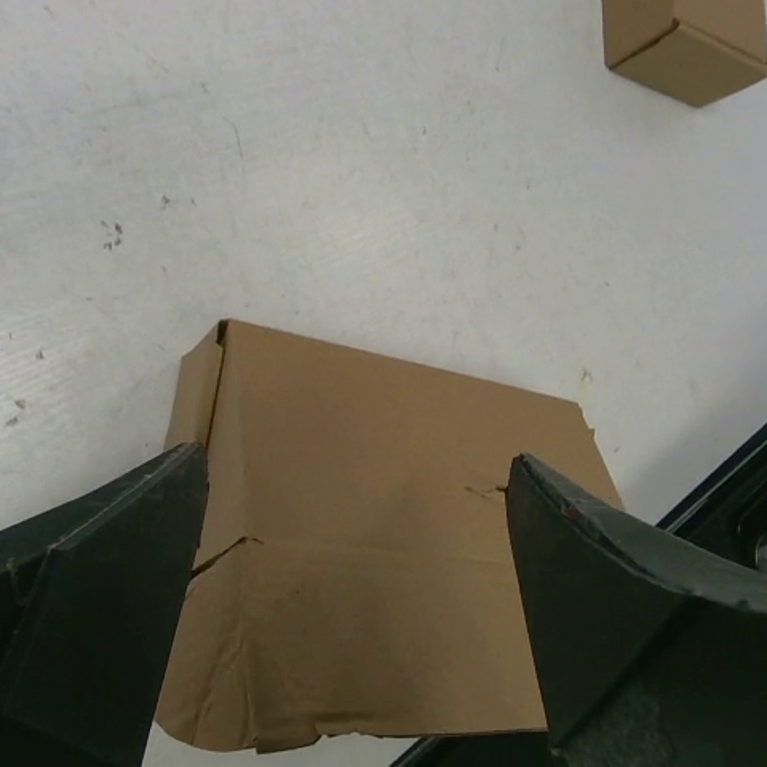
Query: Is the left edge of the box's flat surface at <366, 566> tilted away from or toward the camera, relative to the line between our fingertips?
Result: Toward.
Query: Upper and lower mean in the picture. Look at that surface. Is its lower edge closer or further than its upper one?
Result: Closer.
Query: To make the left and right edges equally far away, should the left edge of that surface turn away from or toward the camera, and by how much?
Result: Turn it away from the camera by 31 degrees.
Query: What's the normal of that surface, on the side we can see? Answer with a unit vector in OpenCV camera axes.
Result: (0.51, -0.53, -0.68)
